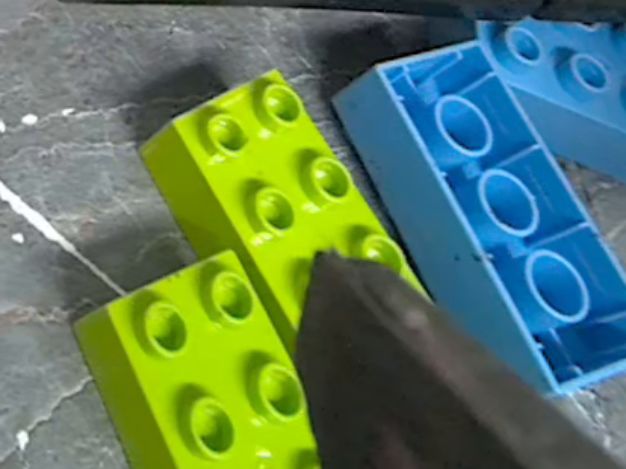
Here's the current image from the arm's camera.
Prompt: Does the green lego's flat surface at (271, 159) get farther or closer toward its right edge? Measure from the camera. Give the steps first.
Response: Normal (right, down, forward): [0.50, -0.35, -0.79]
Result: farther

